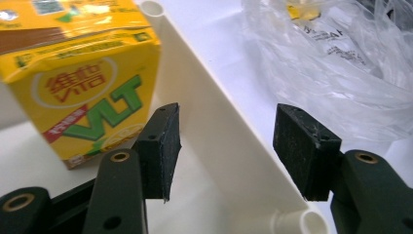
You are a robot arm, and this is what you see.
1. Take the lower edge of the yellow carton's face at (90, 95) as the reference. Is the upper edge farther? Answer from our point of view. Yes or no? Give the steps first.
Normal (right, down, forward): (0.56, 0.78, -0.29)
Result: No
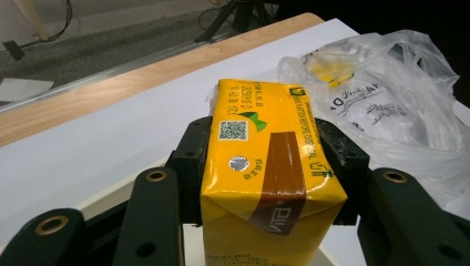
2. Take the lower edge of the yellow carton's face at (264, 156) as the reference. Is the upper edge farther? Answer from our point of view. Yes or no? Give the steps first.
Normal (right, down, forward): (0.05, -0.70, -0.71)
Result: Yes
